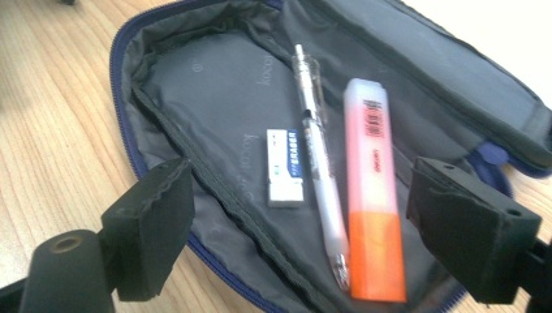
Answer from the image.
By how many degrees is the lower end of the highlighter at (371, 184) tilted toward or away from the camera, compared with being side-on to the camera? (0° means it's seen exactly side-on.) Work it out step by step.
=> Ends: lower (380, 301); upper (363, 77)
Axis, upper to lower (right, down, forward): (-0.06, 0.91, -0.41)
Result: toward by 22 degrees
